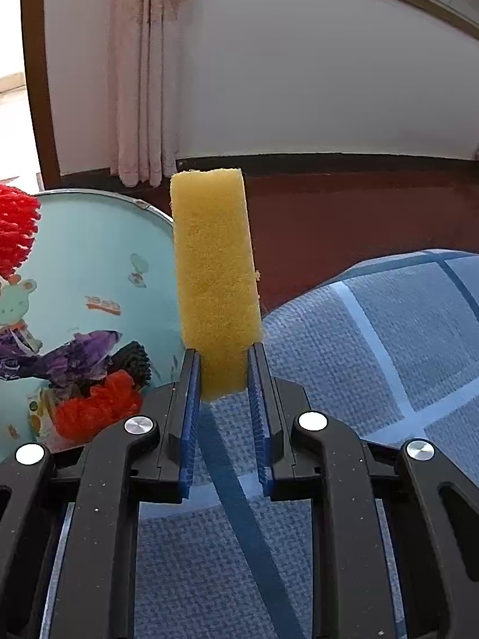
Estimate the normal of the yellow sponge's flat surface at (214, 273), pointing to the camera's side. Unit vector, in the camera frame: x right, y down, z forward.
(0.08, -0.03, -1.00)
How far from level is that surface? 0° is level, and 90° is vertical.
31 degrees
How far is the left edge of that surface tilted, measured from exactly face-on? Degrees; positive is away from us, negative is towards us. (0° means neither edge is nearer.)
-1
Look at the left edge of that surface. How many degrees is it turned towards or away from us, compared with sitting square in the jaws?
1 degree towards us
